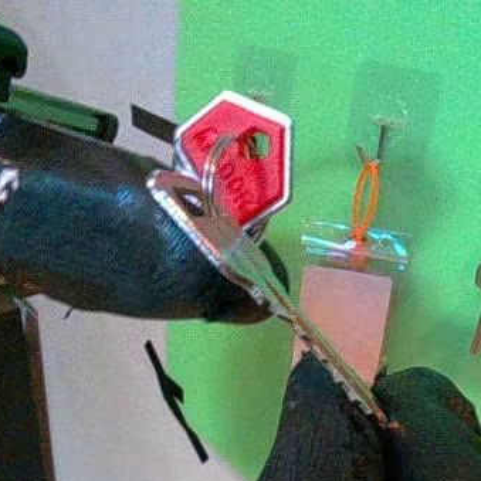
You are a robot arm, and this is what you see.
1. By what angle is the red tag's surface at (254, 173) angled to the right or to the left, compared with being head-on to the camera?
1 deg to the left.
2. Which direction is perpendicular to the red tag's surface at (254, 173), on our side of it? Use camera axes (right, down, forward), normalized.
[-0.05, 0.07, -1.00]
